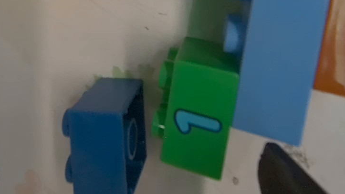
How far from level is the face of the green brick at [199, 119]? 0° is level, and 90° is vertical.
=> 5 degrees
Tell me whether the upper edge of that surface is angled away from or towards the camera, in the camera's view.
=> towards the camera
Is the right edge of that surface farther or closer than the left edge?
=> closer
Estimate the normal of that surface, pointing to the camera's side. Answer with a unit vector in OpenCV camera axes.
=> x=-0.23, y=0.38, z=-0.89
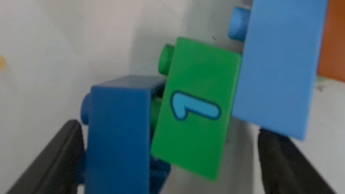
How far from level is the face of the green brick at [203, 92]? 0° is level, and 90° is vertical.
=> 1 degree
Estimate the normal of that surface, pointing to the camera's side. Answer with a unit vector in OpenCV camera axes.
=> x=-0.23, y=0.17, z=-0.96
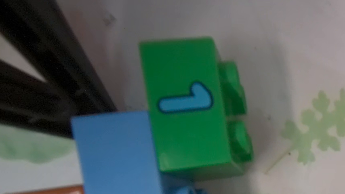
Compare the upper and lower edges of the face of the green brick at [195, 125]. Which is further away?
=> the upper edge
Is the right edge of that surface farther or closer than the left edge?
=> closer
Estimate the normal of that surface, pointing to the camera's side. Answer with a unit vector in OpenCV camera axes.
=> x=-0.27, y=-0.28, z=-0.92
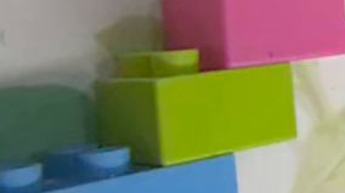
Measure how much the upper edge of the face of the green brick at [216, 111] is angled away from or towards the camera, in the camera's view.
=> 2 degrees towards the camera
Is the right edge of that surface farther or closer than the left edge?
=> farther
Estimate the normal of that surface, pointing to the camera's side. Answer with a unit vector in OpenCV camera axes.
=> x=0.42, y=0.03, z=-0.91
